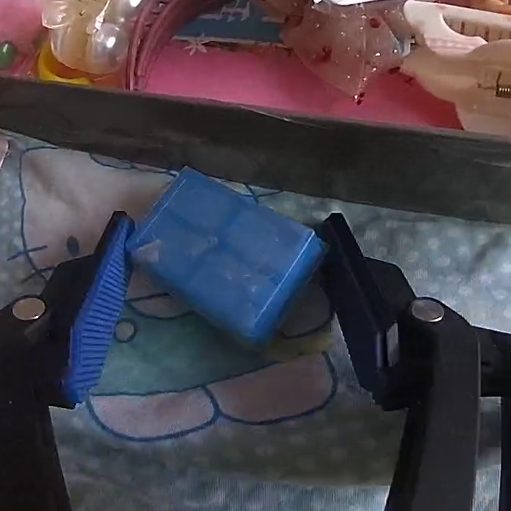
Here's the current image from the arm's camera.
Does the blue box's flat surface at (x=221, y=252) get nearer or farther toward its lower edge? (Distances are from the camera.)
nearer
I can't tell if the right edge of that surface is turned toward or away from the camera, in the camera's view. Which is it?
toward the camera
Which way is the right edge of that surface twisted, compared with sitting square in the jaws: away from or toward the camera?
toward the camera
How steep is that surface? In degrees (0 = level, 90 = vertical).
5 deg
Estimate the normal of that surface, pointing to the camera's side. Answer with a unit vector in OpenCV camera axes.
(-0.15, -0.33, -0.93)
